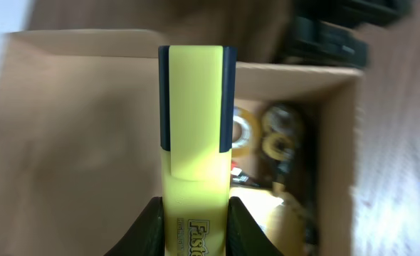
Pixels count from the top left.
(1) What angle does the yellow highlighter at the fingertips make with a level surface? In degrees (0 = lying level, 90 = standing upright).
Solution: 23 degrees
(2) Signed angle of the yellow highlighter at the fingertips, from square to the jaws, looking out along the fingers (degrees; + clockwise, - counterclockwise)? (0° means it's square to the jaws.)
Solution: -2
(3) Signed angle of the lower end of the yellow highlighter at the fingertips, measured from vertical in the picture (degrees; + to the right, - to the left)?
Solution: 1
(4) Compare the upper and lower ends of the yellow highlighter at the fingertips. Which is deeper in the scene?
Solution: lower
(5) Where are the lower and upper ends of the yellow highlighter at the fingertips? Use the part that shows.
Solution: column 198, row 255 and column 194, row 45
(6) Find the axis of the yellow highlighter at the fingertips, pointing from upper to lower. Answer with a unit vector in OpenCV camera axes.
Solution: (0.00, 0.97, 0.25)
